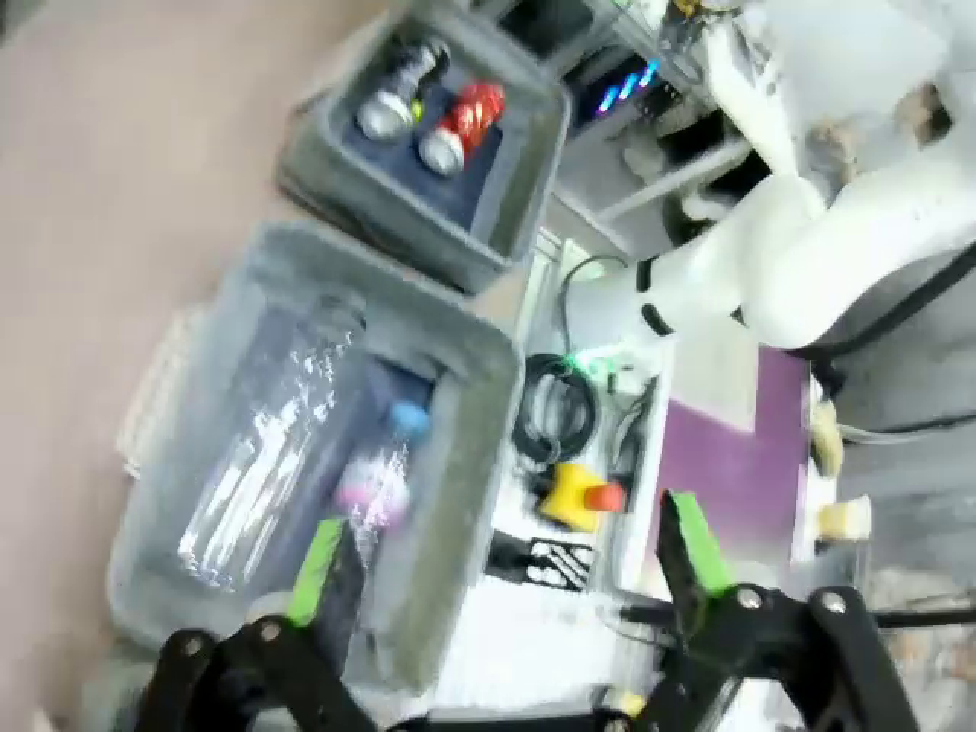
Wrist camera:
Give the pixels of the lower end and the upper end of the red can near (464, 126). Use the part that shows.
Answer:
(429, 167) and (499, 85)
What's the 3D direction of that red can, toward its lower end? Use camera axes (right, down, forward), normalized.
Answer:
x=-0.49, y=0.82, z=-0.31
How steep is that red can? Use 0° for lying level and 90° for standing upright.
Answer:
14 degrees
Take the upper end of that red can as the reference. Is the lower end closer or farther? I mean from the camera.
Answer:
Closer
